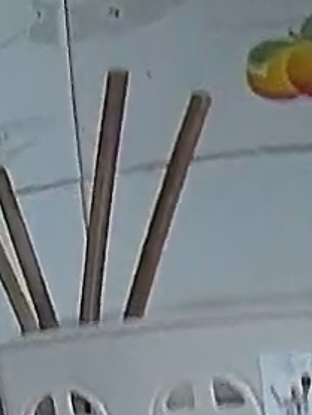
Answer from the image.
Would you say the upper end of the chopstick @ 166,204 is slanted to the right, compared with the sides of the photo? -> Yes
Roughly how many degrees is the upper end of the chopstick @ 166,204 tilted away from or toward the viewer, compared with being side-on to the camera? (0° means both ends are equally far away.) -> 14° toward the viewer
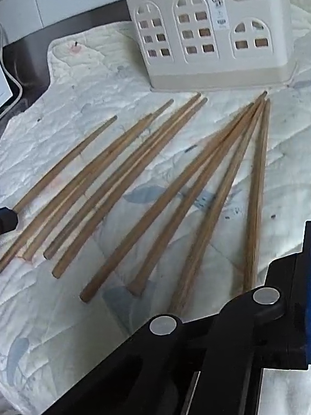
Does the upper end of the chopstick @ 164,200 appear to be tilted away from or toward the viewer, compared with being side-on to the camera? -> Away from the viewer
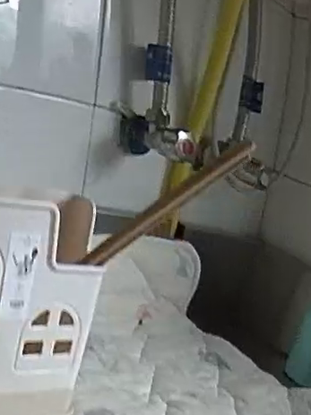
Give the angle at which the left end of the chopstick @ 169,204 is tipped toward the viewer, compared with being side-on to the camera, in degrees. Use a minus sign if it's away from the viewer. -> -7
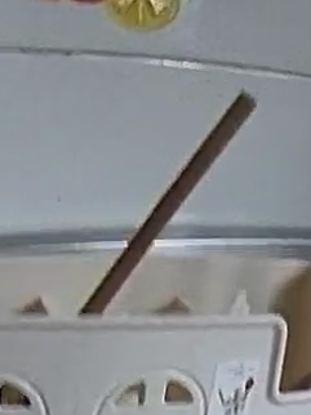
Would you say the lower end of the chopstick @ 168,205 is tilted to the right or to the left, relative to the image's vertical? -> To the left
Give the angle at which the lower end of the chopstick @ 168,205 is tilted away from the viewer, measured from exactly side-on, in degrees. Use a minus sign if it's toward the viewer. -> 8
